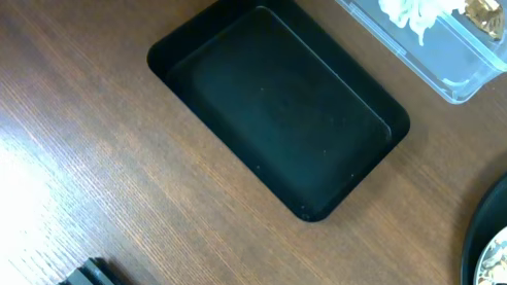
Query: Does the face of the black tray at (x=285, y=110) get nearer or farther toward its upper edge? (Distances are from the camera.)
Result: Farther.
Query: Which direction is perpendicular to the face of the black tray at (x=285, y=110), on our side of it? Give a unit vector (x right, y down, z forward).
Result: x=-0.04, y=-0.31, z=-0.95
